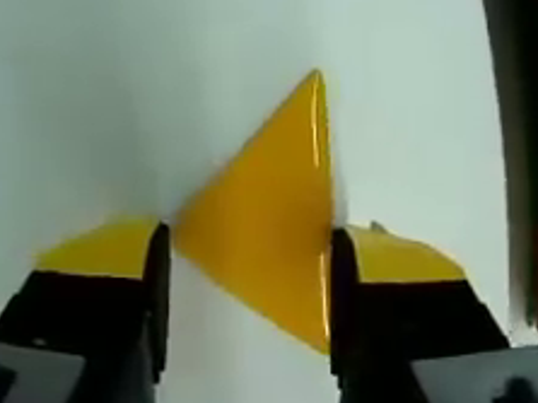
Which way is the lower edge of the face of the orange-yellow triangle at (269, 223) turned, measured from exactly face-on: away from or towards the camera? Away
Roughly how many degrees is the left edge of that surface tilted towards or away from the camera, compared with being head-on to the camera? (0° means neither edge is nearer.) 2° towards
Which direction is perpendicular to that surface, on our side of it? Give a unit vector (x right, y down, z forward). [0.03, 0.30, -0.95]
